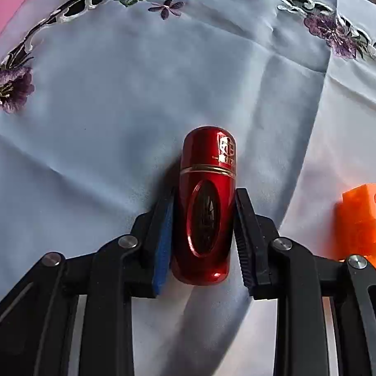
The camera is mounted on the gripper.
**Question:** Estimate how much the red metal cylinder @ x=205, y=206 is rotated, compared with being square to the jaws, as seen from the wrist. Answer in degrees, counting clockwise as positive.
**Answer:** 6

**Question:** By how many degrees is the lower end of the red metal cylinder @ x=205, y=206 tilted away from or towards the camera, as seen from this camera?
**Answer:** Towards by 5°

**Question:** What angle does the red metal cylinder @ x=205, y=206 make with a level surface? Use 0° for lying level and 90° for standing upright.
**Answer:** 6°

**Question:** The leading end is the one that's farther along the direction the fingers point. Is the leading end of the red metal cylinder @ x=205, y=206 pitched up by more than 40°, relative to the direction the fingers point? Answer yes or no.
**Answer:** Yes

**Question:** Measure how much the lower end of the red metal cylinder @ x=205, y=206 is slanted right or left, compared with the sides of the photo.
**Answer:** Left by 5°

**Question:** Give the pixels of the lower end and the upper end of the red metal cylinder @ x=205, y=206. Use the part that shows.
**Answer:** x=197, y=284 and x=212, y=126

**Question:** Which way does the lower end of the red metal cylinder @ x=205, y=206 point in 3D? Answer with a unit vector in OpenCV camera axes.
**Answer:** (-0.11, 0.98, -0.15)

